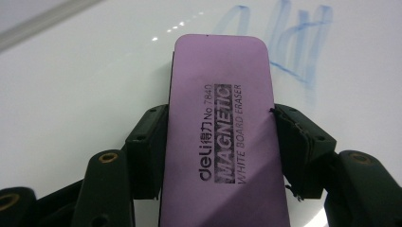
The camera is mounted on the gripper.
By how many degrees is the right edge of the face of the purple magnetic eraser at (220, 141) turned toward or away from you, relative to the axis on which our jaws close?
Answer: away by 1°
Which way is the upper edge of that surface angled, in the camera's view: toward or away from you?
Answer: away
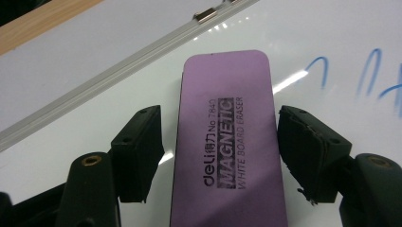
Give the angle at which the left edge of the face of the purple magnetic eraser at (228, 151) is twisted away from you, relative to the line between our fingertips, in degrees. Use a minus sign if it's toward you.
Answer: 5
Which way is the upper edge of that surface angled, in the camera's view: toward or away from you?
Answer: away
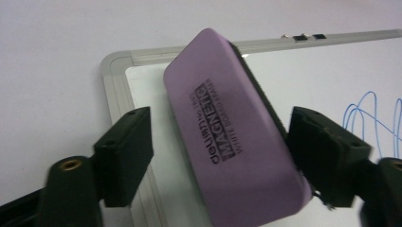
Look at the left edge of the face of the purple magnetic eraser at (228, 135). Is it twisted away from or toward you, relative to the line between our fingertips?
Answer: away
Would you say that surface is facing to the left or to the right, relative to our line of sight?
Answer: left
